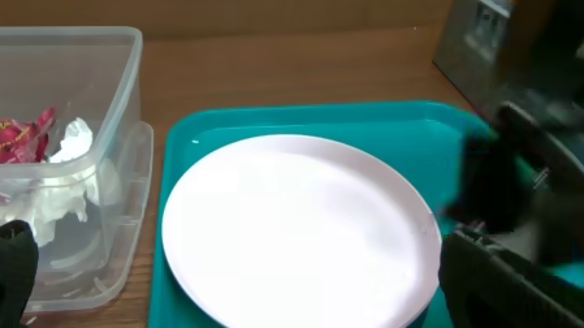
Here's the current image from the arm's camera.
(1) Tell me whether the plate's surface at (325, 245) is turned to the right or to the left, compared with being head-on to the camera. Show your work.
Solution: Normal (right, down, forward): x=0.08, y=-0.76, z=-0.65
Result: To the right.
